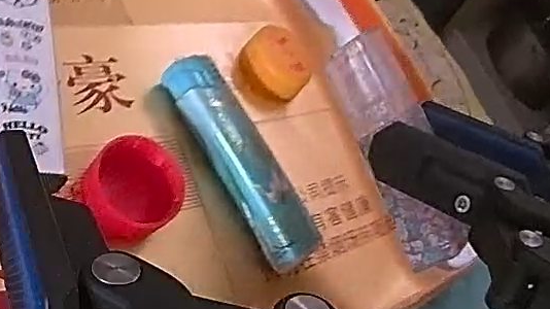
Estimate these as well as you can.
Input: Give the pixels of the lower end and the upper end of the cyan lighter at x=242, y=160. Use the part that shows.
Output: x=300, y=265 and x=180, y=57
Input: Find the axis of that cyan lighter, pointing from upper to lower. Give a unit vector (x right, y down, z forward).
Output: x=0.53, y=0.84, z=-0.13
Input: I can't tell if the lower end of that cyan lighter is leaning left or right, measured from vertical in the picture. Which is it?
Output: Right.
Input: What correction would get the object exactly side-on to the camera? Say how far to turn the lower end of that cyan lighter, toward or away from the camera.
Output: Turn it 9 deg away from the camera.
